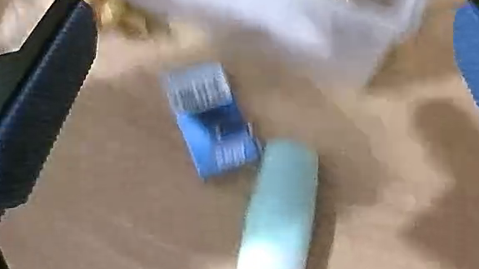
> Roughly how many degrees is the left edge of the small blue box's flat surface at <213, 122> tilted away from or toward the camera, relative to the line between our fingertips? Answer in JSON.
{"direction": "toward", "degrees": 2}
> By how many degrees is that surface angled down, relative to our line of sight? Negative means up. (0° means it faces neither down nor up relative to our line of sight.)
-20
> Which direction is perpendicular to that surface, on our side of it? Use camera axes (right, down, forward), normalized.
[-0.01, -0.32, -0.95]
